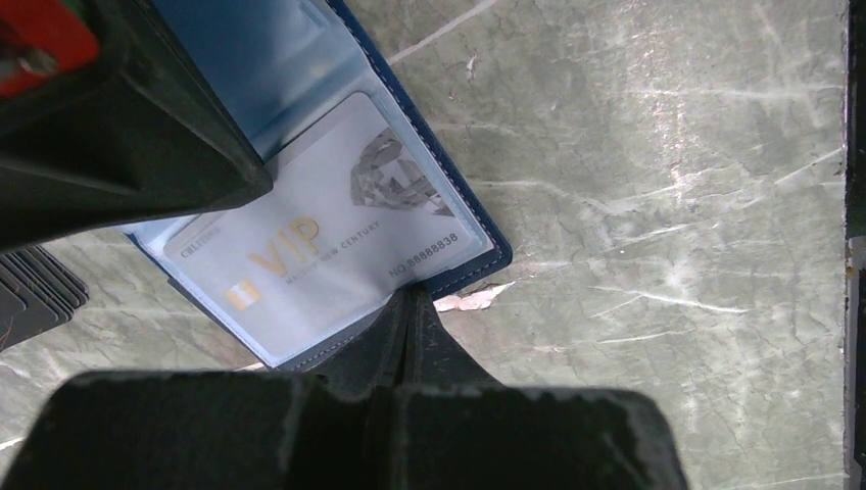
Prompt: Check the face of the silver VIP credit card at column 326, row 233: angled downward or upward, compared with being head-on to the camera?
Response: Down.

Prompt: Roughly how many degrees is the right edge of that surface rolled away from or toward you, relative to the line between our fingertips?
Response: Away by 1°.

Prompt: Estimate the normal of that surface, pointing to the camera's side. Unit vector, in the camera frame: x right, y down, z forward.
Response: [0.02, 0.47, -0.88]

